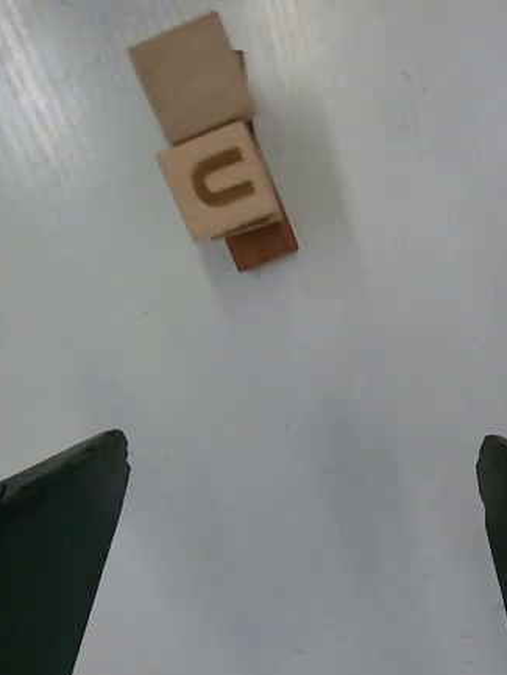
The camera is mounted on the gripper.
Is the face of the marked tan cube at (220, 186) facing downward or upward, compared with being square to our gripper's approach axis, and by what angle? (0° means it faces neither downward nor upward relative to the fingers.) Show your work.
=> Normal (right, down, forward): (0.00, 0.24, -0.97)
Fingers: (0.08, -0.73, 0.68)
Result: 33° upward
